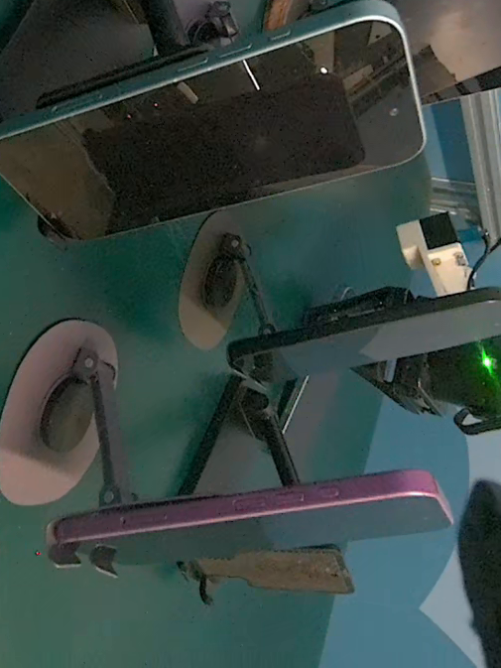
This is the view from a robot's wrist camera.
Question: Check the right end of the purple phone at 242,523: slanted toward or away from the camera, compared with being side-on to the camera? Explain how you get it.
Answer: Ends: right 447,500; left 47,545
Axis, left to right (right, down, forward): [0.96, -0.19, -0.18]
Result: toward

